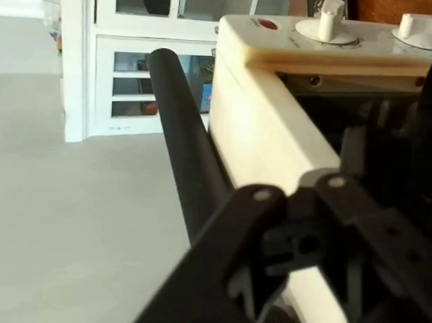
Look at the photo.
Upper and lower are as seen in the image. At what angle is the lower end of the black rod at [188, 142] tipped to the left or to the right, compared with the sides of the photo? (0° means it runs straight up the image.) 18° to the right
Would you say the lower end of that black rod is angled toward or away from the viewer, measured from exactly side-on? toward the viewer
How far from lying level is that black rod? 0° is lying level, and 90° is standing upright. 3°
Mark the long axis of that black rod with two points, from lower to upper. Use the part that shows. [218, 235] and [158, 49]
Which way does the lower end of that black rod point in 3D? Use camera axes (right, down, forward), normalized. x=0.22, y=0.57, z=-0.79
